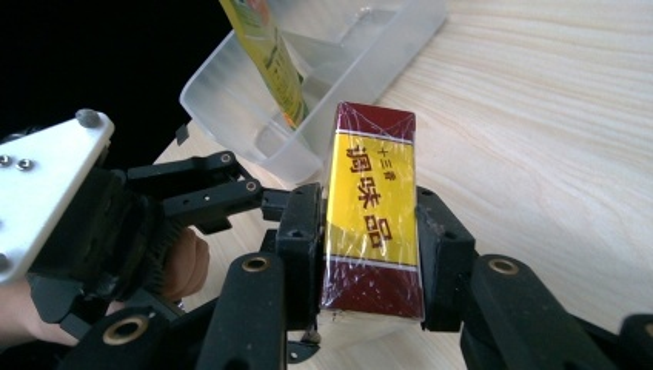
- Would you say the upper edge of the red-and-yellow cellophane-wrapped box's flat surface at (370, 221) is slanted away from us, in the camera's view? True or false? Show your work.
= Normal (right, down, forward): [0.13, -0.47, -0.87]
Result: True.
